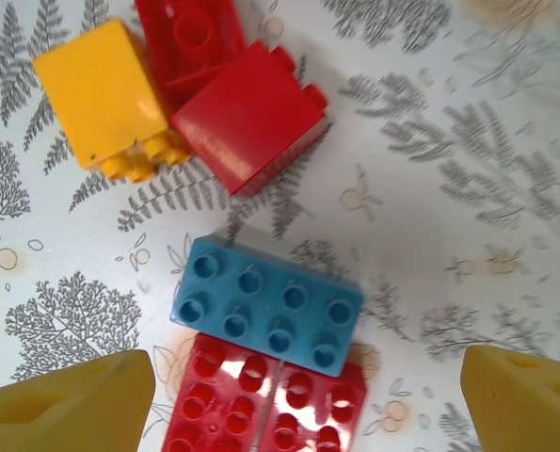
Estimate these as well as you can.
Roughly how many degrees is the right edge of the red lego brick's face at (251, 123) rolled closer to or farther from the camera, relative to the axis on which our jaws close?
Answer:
Closer to the camera by 2°.
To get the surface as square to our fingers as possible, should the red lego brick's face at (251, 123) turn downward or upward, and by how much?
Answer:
Turn it downward by 22°.
